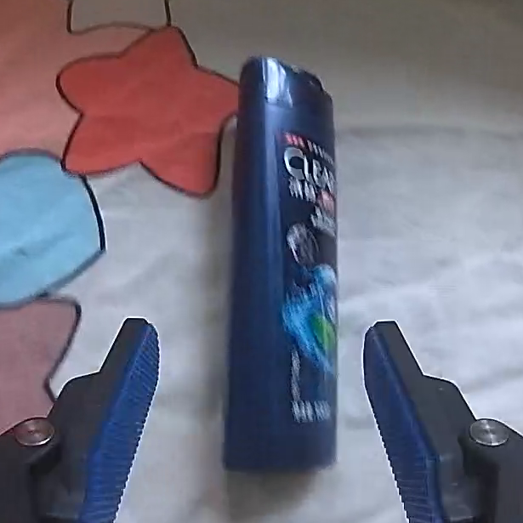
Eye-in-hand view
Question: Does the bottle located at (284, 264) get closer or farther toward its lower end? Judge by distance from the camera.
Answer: closer

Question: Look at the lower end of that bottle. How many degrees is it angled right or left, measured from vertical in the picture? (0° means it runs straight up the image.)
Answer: 1° left

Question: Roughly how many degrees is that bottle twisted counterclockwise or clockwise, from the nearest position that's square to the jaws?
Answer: 3° clockwise

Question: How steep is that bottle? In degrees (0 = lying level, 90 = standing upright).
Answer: 0°

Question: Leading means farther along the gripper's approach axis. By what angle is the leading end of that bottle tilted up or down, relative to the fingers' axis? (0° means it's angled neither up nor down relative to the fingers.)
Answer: 53° up

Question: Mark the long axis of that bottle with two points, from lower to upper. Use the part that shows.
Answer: (278, 471) and (288, 57)

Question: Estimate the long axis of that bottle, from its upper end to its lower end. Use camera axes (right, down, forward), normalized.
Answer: [-0.04, 0.96, -0.27]

